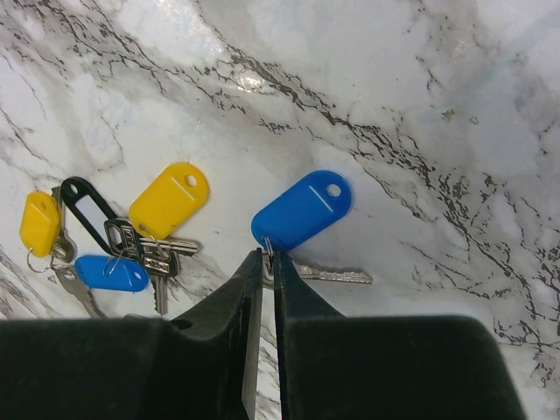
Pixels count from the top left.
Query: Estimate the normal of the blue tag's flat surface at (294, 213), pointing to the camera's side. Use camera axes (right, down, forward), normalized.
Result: (-0.32, 0.41, -0.86)
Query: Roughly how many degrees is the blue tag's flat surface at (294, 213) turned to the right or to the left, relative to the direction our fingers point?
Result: left by 20°
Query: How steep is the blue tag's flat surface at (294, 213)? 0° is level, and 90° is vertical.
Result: 3°
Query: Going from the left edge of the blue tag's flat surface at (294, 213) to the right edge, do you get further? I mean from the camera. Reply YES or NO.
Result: NO
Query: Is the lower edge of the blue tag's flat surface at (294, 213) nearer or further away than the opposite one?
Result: further away
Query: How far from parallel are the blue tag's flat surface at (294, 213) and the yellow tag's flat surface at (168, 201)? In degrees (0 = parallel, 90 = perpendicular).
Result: 7°
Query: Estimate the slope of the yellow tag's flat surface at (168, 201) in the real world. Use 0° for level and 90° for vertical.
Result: 6°
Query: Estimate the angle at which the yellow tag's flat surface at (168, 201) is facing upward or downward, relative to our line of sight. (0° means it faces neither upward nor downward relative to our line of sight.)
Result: down by 27°
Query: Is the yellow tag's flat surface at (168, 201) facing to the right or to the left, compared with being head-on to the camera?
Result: left
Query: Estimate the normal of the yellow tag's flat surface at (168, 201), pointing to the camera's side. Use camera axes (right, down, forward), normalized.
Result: (-0.20, 0.43, -0.88)
